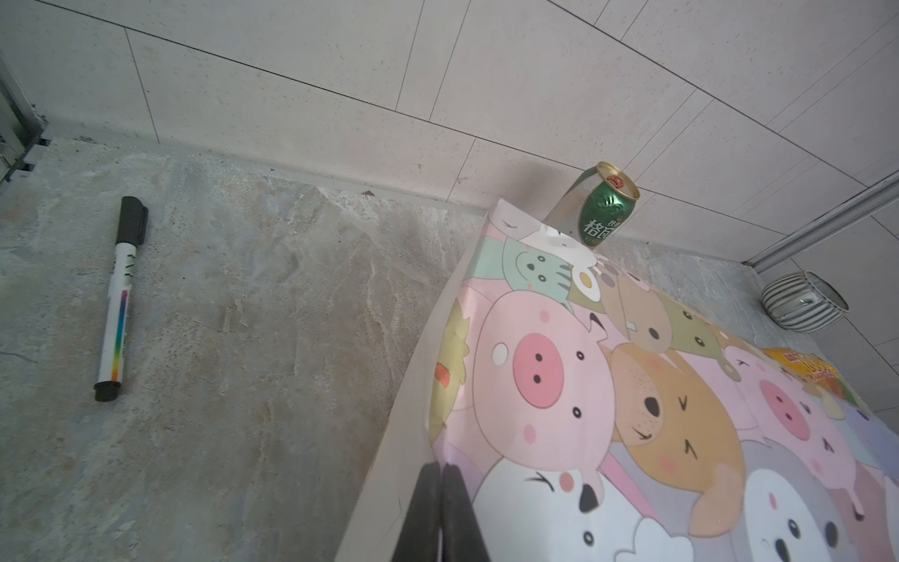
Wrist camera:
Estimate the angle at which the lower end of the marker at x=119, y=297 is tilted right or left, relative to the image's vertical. 8° left.
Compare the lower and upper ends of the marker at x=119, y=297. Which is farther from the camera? Upper.
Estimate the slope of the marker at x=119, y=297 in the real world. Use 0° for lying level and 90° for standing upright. 1°.
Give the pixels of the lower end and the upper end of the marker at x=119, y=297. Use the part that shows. x=106, y=401 and x=133, y=197
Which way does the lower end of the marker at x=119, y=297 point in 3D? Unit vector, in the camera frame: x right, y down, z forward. (0.35, 0.81, -0.47)
